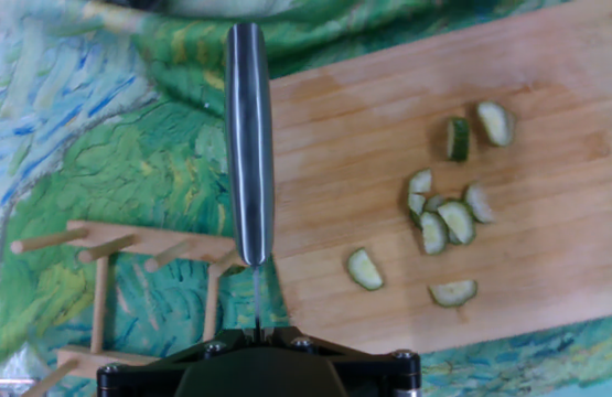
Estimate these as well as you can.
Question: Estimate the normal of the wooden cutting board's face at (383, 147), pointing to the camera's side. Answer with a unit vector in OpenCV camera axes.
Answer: x=-0.06, y=0.06, z=-1.00

